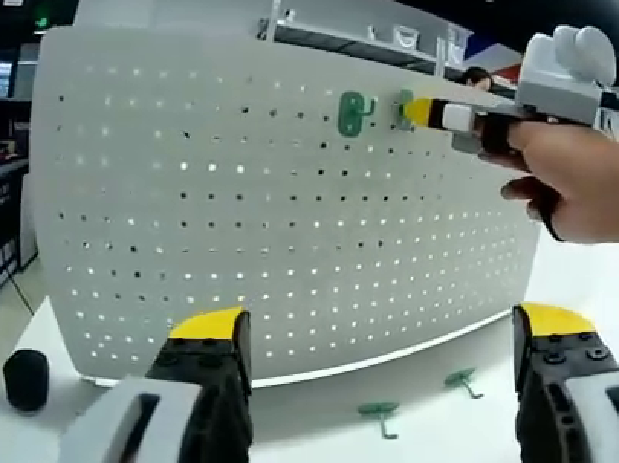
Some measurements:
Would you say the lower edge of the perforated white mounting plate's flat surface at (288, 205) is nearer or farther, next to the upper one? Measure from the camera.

Farther

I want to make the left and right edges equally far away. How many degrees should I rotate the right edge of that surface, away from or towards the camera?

Turn it 15 deg towards the camera

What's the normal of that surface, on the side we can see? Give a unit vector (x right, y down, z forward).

[0.32, 0.31, -0.90]

